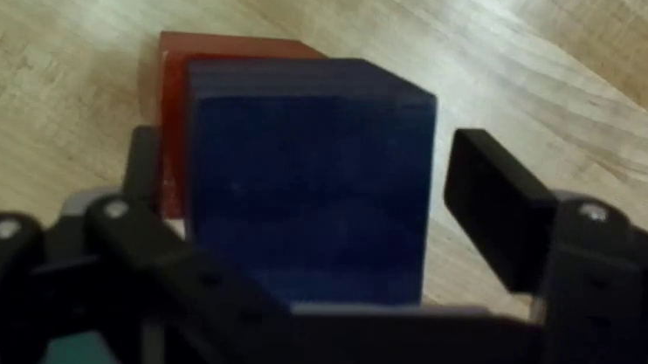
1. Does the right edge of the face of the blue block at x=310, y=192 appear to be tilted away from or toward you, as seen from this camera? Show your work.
Normal (right, down, forward): [0.25, 0.31, -0.92]
Result: Away from me.
